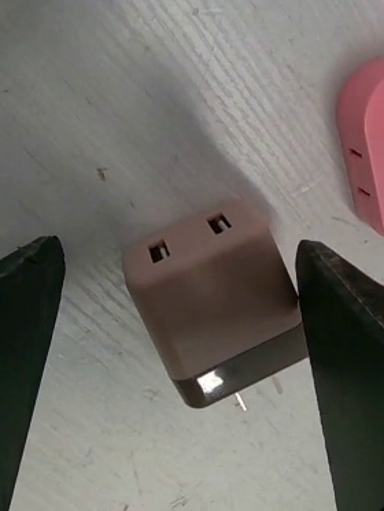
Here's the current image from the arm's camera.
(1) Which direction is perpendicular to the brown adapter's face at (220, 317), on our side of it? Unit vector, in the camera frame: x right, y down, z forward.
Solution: [0.19, 0.34, -0.92]
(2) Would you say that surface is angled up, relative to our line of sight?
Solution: Nope
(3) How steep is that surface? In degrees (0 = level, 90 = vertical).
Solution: 6 degrees
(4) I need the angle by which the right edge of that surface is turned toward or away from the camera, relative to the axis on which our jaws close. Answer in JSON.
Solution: {"direction": "away", "degrees": 12}
